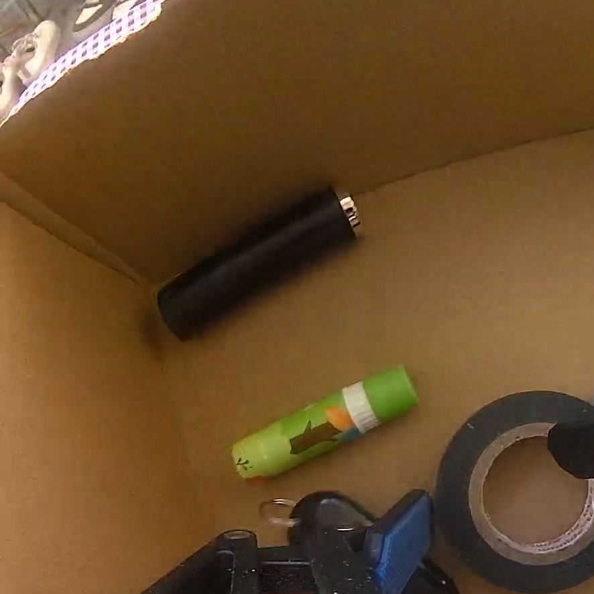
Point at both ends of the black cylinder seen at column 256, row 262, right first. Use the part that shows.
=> column 355, row 205 and column 163, row 325
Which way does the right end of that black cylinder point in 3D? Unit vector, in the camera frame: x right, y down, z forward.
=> (0.86, -0.49, -0.13)
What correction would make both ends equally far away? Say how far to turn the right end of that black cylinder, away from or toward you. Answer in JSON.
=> {"turn": "away", "degrees": 10}
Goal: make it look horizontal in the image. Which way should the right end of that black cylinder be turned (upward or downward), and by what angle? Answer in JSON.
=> {"turn": "down", "degrees": 32}
